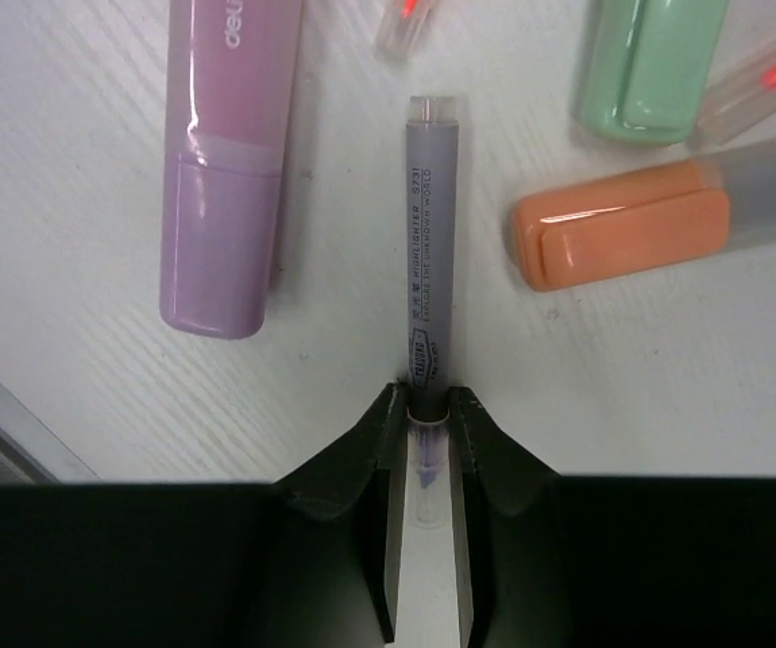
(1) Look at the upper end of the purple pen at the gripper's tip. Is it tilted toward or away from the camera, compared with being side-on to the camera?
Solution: toward
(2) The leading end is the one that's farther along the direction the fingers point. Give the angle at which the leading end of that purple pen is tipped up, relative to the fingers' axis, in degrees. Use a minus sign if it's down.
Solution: 69
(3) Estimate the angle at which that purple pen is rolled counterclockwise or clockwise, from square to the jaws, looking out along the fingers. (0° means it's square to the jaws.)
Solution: clockwise by 2 degrees
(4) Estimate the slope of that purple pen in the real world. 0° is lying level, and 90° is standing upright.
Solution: 2 degrees
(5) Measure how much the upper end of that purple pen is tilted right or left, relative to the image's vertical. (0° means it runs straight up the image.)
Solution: right by 1 degree
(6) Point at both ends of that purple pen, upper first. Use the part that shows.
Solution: x=433, y=97 and x=426, y=527
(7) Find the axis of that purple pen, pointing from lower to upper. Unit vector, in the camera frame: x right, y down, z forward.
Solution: [-0.02, -0.88, -0.47]
